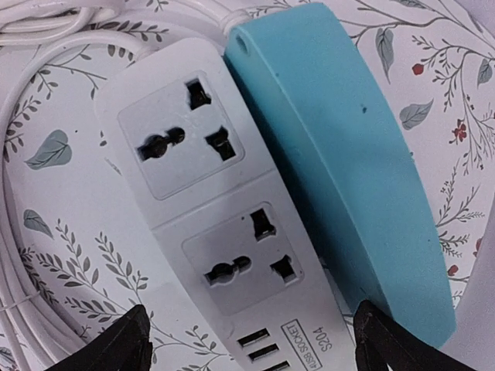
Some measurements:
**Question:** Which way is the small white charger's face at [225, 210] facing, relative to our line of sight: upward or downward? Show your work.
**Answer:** Normal (right, down, forward): (0.08, 0.09, -0.99)
Result: down

